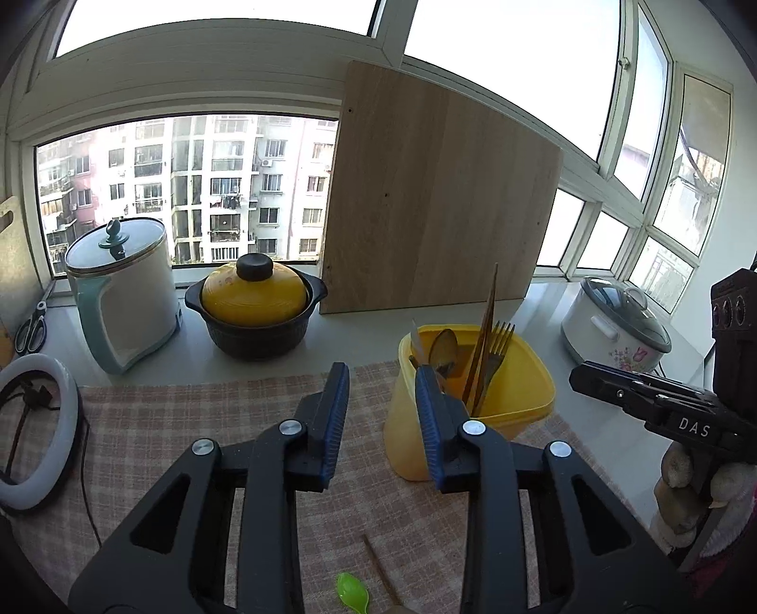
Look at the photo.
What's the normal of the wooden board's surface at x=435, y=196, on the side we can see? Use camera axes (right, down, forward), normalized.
x=0.40, y=0.48, z=-0.78
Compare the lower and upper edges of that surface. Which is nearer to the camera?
the upper edge
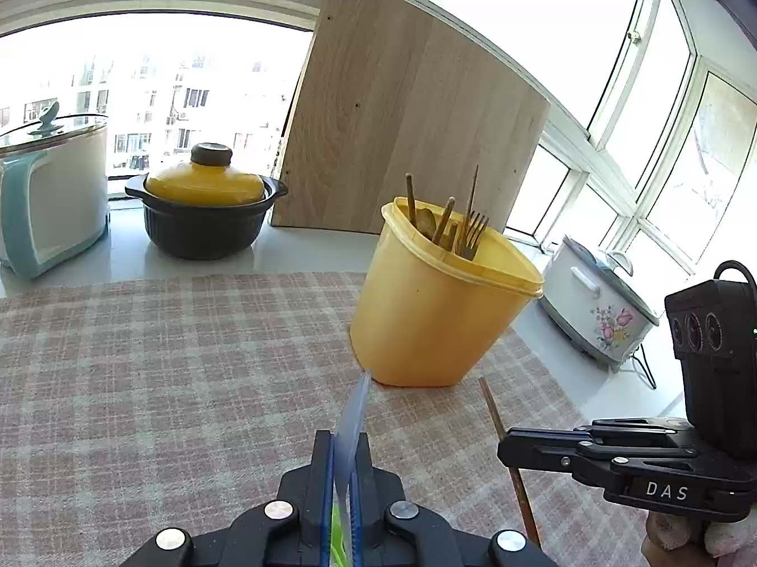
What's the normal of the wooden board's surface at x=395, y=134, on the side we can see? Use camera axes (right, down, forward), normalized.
x=0.52, y=0.49, z=-0.70
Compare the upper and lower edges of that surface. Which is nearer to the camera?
the upper edge
